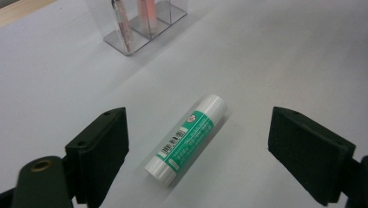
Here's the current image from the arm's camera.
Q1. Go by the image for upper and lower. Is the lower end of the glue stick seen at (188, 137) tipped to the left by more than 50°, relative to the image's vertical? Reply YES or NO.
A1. NO

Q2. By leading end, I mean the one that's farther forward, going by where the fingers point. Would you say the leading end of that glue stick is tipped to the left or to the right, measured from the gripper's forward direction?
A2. right

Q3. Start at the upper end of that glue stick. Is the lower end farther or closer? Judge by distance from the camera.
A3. closer

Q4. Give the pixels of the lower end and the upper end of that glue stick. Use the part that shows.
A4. (155, 178) and (220, 98)

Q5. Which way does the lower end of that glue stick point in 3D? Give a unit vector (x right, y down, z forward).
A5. x=-0.62, y=0.68, z=-0.40

